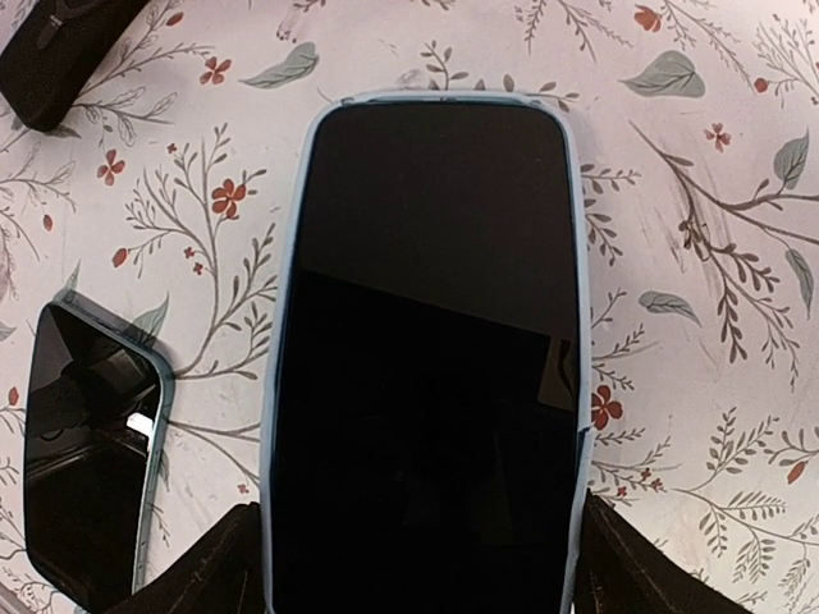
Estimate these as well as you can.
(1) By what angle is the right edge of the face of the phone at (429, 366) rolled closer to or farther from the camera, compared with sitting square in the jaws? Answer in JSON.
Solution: {"direction": "closer", "degrees": 4}
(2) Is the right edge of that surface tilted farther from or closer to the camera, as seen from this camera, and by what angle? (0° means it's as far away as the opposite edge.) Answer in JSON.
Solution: {"direction": "closer", "degrees": 3}
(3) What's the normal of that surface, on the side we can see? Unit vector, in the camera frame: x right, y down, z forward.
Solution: [-0.09, -0.21, -0.97]
